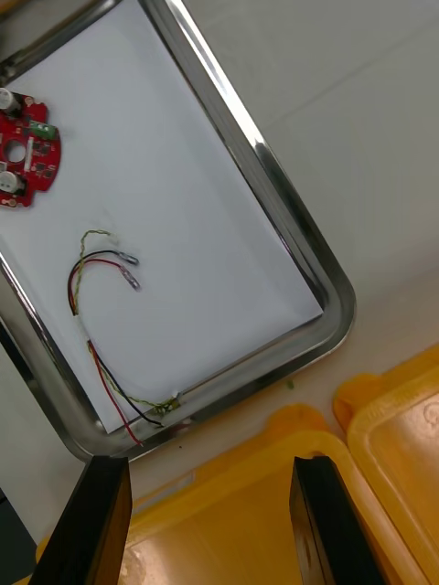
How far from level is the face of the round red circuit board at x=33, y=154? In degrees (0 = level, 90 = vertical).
8 degrees
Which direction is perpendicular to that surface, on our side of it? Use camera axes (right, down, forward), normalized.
x=0.09, y=0.13, z=-0.99
